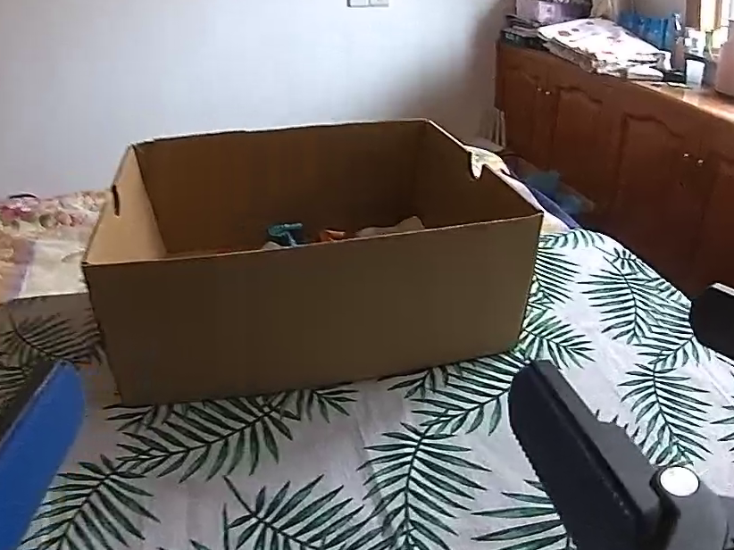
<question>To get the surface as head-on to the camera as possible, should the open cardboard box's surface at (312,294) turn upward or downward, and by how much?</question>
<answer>Turn it upward by 37 degrees</answer>
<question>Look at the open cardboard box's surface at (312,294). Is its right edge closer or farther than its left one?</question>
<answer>Farther</answer>
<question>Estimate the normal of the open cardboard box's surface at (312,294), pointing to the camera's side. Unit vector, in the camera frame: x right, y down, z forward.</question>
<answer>x=0.26, y=0.56, z=-0.78</answer>
